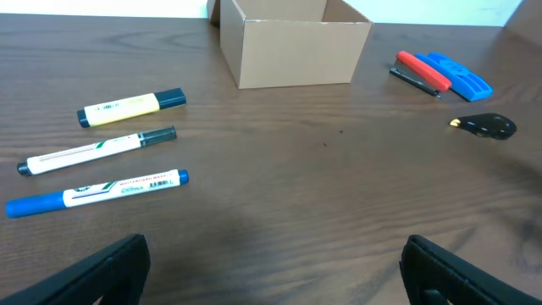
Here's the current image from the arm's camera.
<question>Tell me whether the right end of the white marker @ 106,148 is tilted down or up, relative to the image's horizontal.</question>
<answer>Up</answer>
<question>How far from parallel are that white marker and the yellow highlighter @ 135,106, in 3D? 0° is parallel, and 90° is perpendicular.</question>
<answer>3 degrees</answer>
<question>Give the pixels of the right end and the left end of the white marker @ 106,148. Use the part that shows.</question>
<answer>175,131 and 18,170</answer>
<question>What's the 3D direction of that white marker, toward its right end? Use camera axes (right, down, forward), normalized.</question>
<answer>[0.86, -0.28, 0.43]</answer>
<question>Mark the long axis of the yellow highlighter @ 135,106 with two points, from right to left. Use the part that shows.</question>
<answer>184,94 and 78,119</answer>
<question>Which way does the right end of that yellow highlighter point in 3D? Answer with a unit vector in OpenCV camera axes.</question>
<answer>[0.84, -0.32, 0.44]</answer>
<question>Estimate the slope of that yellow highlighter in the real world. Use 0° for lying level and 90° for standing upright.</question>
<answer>2 degrees</answer>
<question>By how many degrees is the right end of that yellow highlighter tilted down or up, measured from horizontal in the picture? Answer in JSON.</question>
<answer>{"direction": "up", "degrees": 13}</answer>
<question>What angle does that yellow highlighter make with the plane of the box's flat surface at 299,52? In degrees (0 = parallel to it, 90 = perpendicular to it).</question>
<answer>14 degrees</answer>
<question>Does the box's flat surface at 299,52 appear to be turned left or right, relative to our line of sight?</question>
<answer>Right</answer>
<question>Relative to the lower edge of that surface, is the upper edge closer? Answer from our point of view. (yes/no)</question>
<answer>Yes</answer>
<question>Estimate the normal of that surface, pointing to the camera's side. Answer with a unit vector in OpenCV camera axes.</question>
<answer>[0.30, 0.75, -0.59]</answer>
